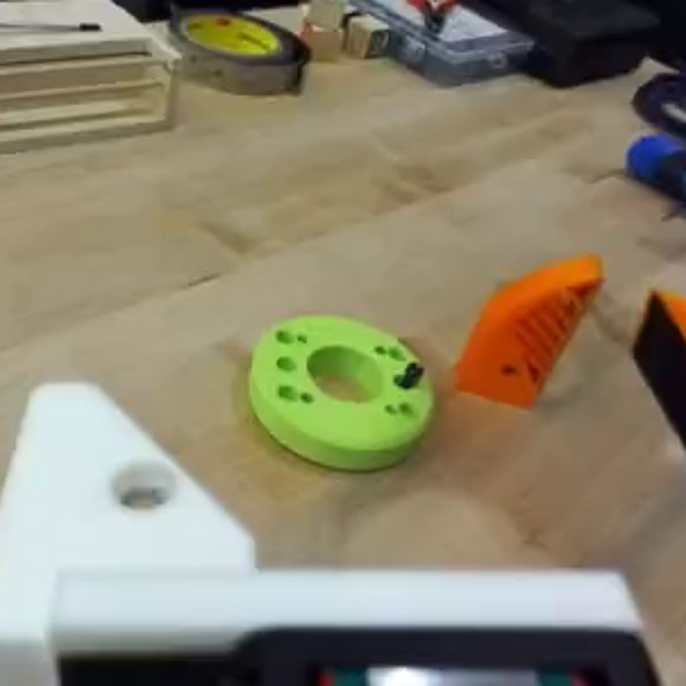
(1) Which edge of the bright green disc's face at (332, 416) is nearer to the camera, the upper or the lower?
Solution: Lower.
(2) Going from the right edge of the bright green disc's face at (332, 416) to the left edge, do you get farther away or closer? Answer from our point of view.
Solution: Closer.
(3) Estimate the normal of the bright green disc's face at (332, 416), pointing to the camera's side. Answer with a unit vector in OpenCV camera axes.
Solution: [0.27, -0.72, -0.64]
